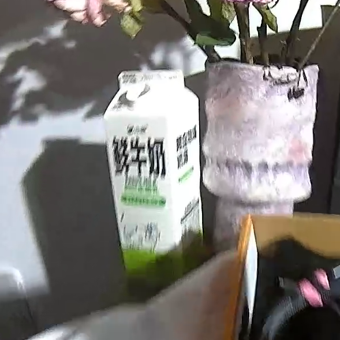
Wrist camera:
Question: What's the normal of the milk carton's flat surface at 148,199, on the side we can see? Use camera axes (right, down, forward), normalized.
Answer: (-0.39, 0.33, -0.86)

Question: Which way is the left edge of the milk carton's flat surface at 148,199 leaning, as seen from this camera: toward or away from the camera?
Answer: Away from the camera.

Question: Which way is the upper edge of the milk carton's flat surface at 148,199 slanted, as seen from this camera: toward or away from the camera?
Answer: Toward the camera.

